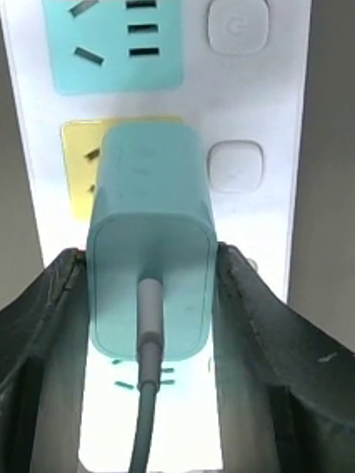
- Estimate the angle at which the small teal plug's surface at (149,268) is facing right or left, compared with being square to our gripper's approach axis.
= 3° right.
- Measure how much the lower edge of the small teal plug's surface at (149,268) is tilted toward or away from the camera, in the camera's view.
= 34° away from the camera.
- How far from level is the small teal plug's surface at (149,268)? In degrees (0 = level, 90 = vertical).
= 6°.
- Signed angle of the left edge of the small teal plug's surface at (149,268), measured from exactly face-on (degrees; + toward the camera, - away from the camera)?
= 2
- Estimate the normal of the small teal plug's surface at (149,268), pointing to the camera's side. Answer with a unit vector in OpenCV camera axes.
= (0.07, 0.52, -0.85)
